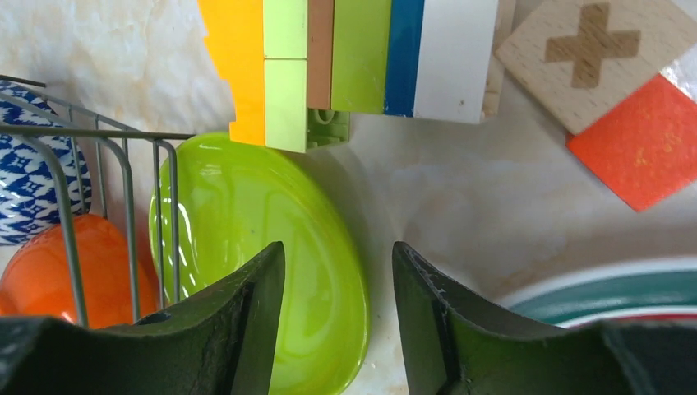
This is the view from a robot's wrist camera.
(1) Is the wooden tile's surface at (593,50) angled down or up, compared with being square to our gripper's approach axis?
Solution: Up
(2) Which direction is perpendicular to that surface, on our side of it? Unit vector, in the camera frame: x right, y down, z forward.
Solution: [-0.48, 0.23, -0.85]
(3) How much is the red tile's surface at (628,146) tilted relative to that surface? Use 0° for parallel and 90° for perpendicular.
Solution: 8 degrees
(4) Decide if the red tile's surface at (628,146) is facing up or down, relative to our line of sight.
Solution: Down
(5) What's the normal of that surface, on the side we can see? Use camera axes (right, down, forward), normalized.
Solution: [-0.47, 0.36, -0.81]
